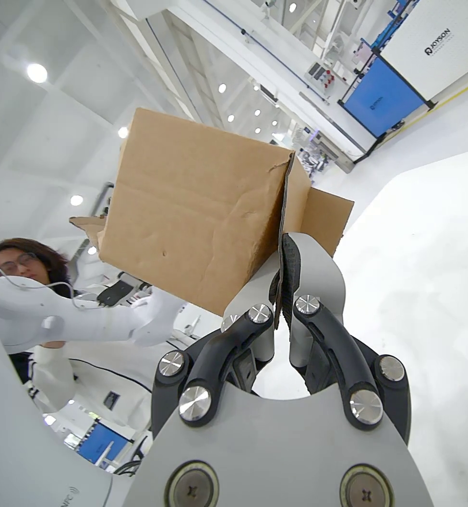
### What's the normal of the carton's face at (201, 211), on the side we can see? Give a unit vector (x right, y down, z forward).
[-0.36, 0.11, -0.93]

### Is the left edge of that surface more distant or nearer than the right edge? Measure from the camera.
More distant

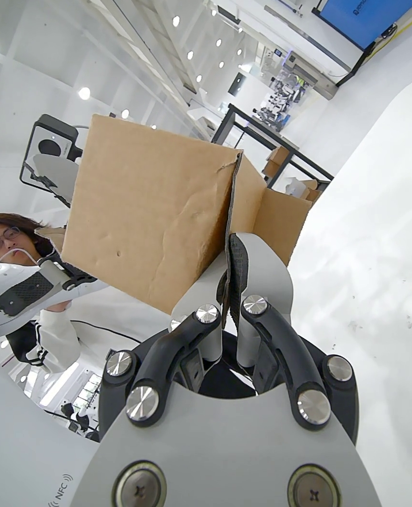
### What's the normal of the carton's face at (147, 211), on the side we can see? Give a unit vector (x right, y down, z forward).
[-0.37, 0.09, -0.93]

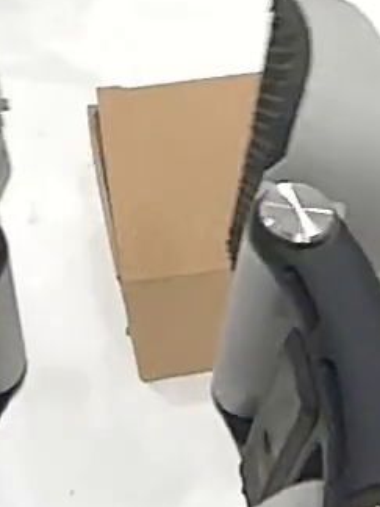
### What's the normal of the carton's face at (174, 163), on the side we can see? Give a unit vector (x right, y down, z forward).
[0.02, -0.41, -0.91]

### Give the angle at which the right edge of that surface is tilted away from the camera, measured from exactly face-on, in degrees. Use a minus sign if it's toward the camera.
0

